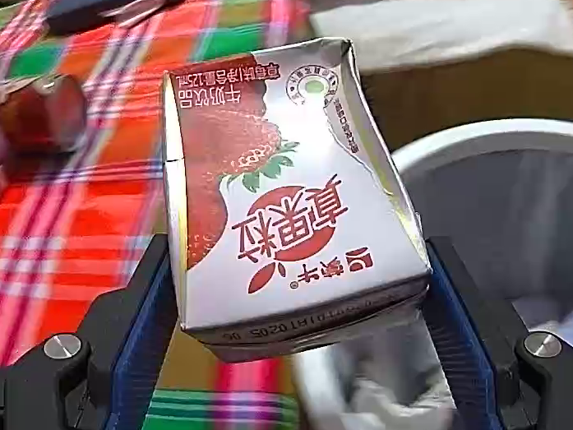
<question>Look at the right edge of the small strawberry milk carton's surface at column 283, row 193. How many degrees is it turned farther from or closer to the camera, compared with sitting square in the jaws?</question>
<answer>Closer by 6°.</answer>
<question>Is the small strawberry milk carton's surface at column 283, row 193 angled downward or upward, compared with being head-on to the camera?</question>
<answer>Up.</answer>
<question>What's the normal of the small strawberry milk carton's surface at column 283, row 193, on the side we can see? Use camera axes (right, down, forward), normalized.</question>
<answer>(-0.11, -0.49, -0.87)</answer>
